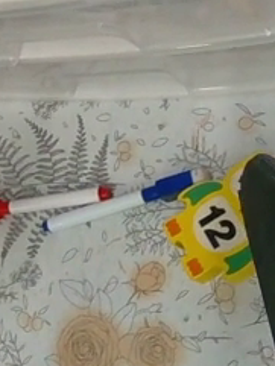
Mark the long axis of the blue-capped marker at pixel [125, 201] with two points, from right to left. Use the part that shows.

[209, 173] and [43, 229]

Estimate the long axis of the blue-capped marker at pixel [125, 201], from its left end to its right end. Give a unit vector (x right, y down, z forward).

x=0.87, y=-0.30, z=-0.39

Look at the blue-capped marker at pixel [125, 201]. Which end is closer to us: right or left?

Right

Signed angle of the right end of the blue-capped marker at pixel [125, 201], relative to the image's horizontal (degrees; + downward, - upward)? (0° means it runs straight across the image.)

-18

